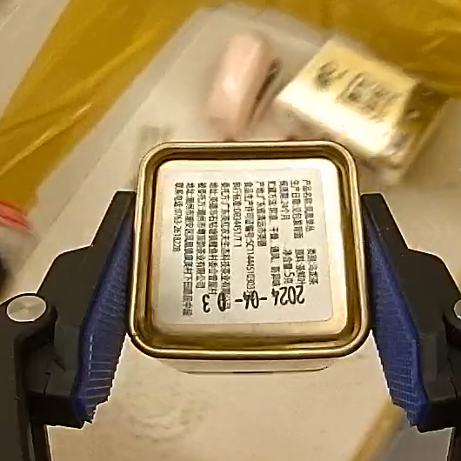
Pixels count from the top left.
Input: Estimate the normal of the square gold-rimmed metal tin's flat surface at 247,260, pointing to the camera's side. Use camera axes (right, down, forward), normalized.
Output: x=-0.11, y=-0.22, z=-0.97
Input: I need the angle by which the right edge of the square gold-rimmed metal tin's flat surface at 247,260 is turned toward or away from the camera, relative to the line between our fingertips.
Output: Toward the camera by 5°.
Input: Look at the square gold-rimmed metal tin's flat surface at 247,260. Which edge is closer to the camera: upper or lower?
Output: The lower edge.
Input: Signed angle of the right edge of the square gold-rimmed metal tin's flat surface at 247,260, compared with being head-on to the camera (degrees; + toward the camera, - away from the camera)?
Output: 5
